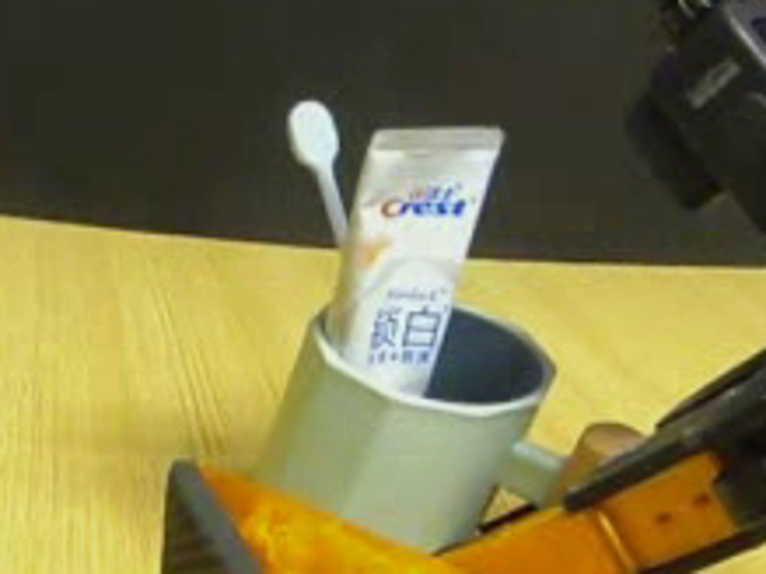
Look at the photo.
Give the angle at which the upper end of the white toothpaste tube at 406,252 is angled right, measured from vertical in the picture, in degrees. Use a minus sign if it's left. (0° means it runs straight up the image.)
12

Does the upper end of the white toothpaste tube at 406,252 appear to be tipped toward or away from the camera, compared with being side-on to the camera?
Toward the camera.

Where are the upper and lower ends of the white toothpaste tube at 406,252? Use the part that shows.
431,119 and 375,385

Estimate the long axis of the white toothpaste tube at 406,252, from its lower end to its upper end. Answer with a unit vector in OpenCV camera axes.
x=0.15, y=-0.90, z=-0.41

